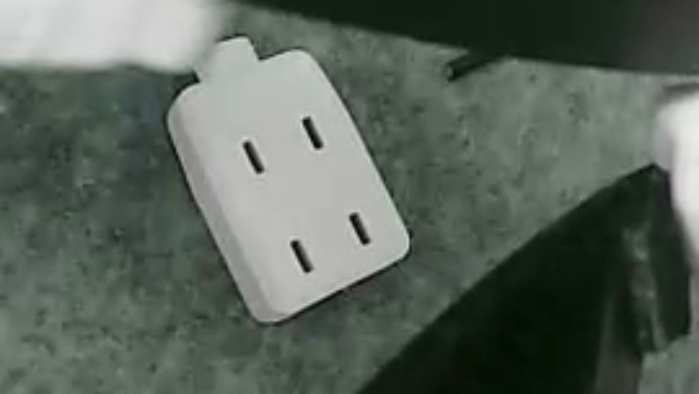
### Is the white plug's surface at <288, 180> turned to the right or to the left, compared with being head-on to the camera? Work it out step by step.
Normal (right, down, forward): (0.26, -0.21, -0.94)
Result: right

